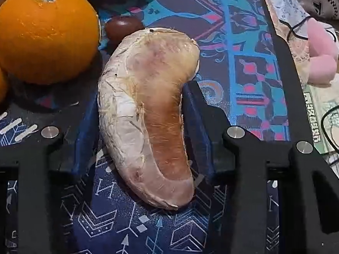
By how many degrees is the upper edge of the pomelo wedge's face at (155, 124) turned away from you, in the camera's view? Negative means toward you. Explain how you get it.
Normal (right, down, forward): [0.37, -0.23, -0.90]
Result: 14

